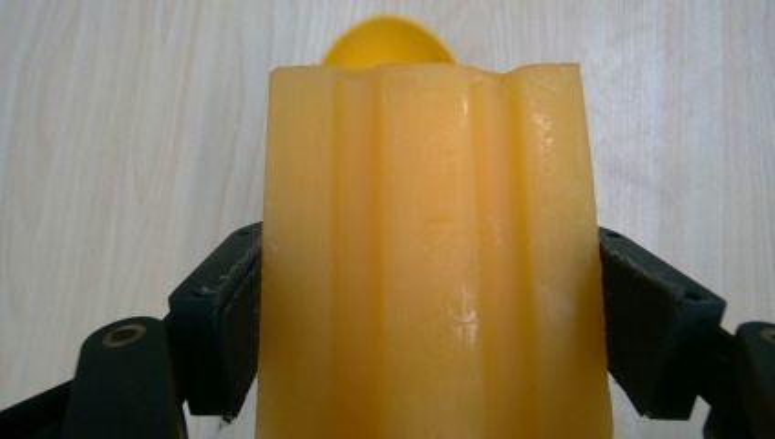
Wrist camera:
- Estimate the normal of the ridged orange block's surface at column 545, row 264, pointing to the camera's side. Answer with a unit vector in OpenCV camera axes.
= [-0.01, -0.11, -0.99]
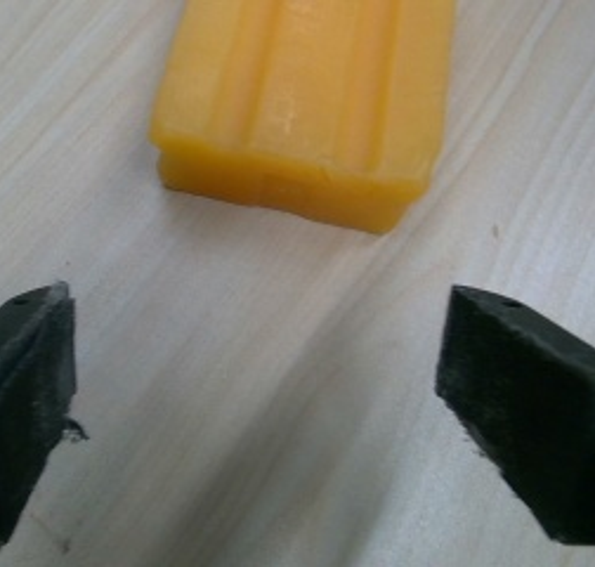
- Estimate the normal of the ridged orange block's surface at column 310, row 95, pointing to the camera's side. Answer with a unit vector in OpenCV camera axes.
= [0.17, -0.27, -0.95]
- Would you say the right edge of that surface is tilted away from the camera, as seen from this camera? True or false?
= true
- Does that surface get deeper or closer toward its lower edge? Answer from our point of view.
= closer
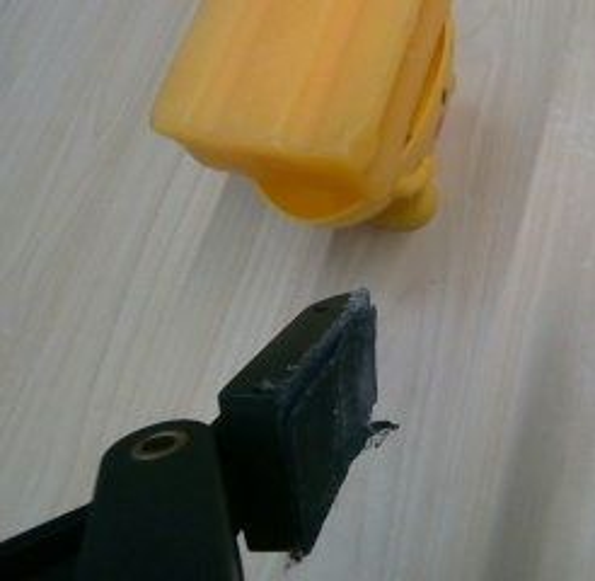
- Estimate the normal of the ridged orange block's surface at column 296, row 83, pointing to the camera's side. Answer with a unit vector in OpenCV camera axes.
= [-0.46, -0.25, -0.85]
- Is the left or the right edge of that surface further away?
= left
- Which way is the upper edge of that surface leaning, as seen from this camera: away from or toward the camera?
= away
